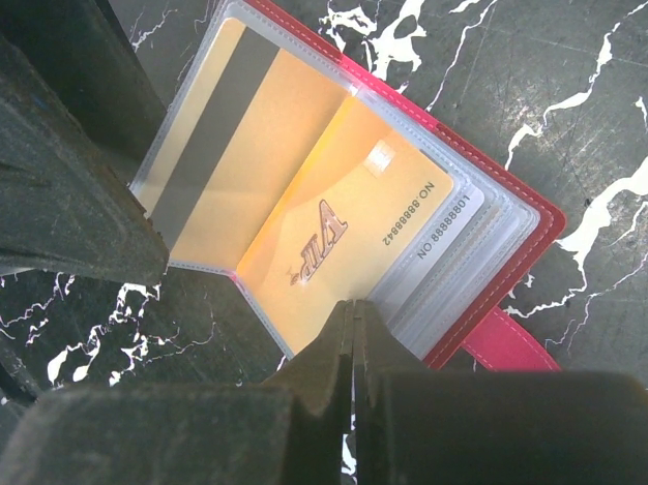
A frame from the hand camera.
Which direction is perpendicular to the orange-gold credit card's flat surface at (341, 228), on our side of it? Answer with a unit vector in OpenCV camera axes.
(-0.59, -0.03, -0.80)
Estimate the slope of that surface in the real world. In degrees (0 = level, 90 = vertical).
16°
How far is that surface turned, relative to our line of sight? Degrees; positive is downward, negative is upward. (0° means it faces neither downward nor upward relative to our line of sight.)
-4
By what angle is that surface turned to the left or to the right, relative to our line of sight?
34° left
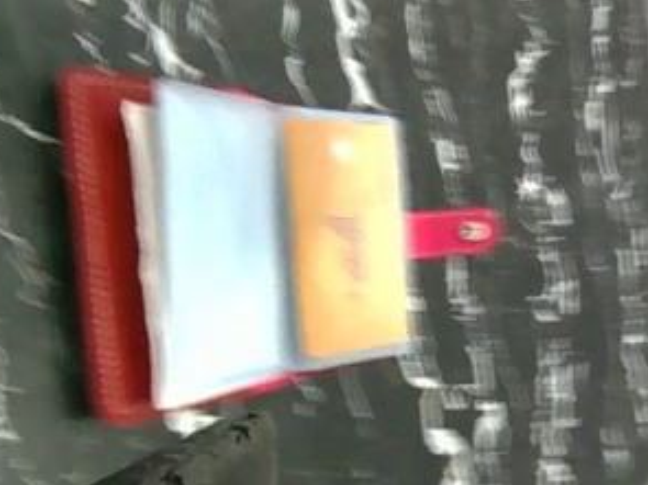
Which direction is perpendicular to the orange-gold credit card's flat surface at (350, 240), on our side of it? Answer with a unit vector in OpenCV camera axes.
(0.68, -0.05, -0.73)
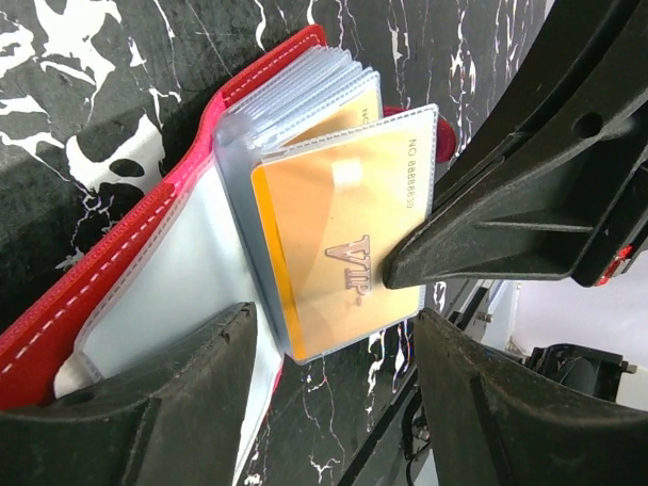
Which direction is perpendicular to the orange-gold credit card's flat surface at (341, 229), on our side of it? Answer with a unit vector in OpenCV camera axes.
(0.29, 0.54, -0.79)
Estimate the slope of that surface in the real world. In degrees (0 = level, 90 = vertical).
39°
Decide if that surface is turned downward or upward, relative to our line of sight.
down
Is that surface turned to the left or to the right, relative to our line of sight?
right
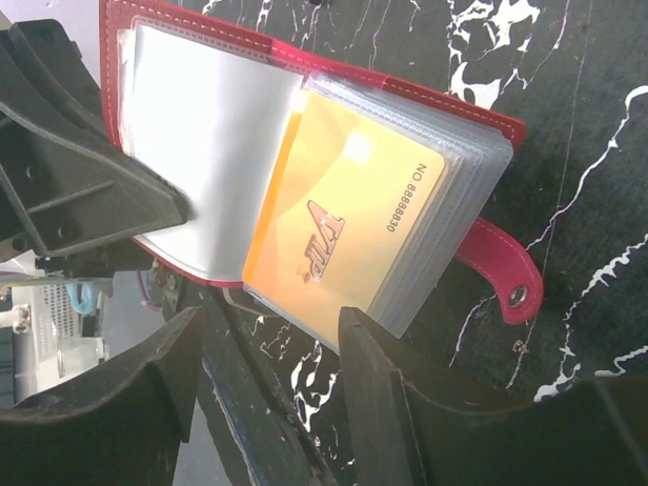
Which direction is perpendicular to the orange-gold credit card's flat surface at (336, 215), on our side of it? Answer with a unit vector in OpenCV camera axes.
(-0.51, 0.25, -0.82)
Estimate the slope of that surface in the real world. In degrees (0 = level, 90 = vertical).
25°
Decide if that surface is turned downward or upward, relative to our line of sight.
down
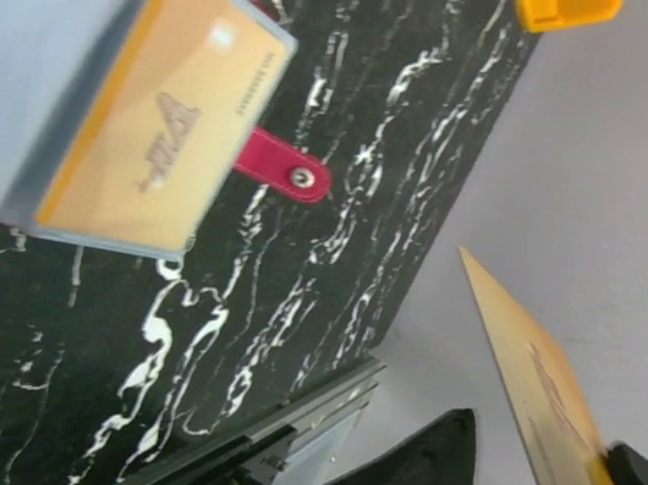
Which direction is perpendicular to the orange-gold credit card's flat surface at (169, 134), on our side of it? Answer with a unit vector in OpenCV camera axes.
(0.72, 0.47, -0.51)
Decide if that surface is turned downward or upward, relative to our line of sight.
down
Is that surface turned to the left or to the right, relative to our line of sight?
right
